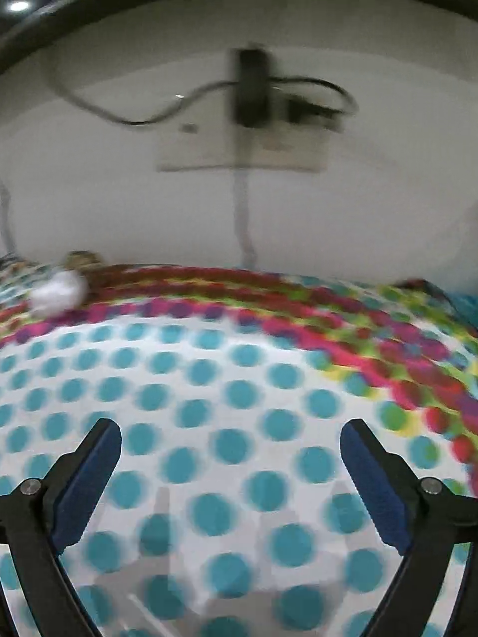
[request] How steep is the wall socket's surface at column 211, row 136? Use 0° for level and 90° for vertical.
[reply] 89°
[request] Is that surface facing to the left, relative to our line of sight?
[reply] Yes
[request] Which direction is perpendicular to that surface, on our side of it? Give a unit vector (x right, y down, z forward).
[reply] [-0.23, 0.61, -0.76]
